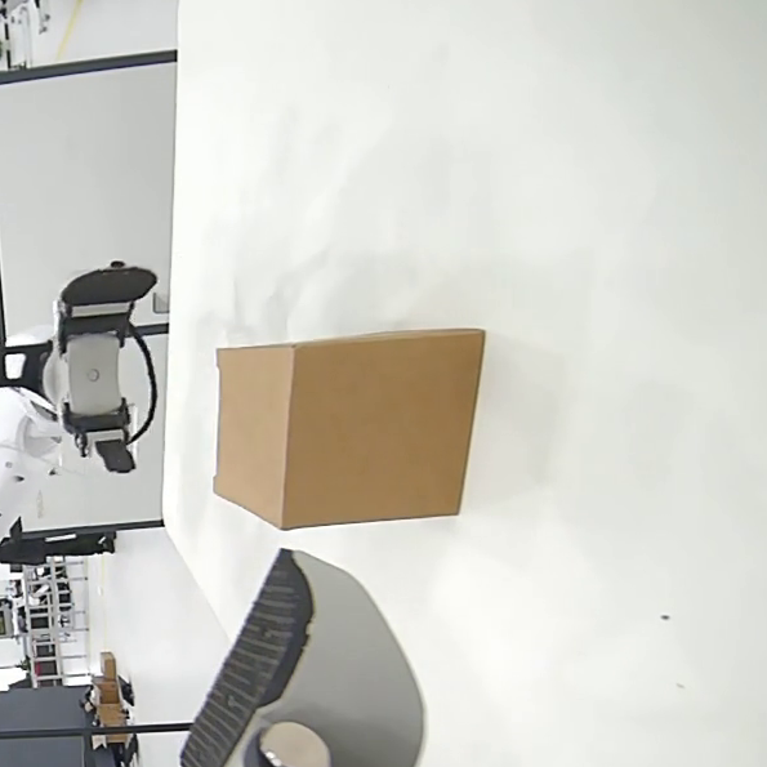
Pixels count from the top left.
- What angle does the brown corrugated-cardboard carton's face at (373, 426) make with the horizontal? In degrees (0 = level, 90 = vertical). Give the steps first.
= Normal (right, down, forward): (0.44, 0.08, -0.89)
Up: (-0.87, 0.02, -0.49)
Result: 87°
